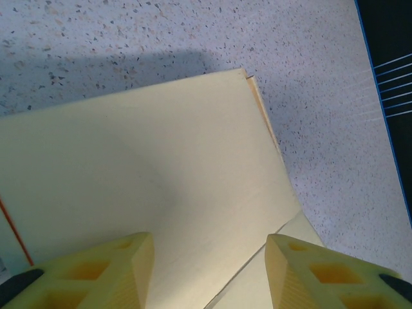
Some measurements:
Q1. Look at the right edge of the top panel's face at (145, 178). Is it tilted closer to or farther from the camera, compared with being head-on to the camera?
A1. farther from the camera

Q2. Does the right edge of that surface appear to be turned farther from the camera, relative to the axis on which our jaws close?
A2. yes

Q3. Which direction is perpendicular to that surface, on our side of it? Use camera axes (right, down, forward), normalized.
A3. [0.59, -0.21, -0.78]

